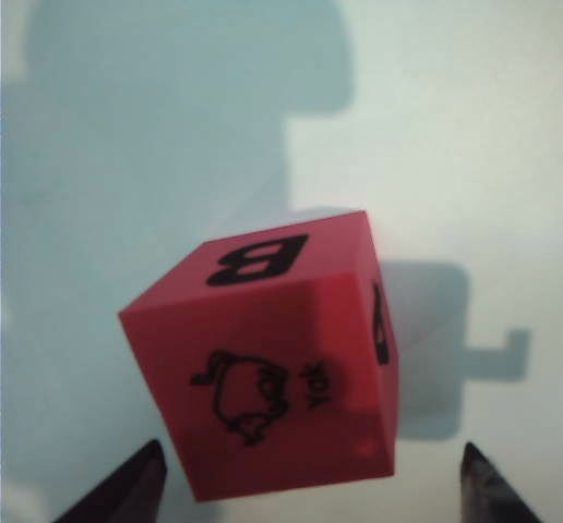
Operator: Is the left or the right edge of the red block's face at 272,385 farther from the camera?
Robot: Left.
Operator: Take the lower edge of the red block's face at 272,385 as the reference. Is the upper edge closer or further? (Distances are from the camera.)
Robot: Closer.
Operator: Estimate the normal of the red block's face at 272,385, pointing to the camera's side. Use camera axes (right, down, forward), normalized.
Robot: x=-0.18, y=0.33, z=-0.93
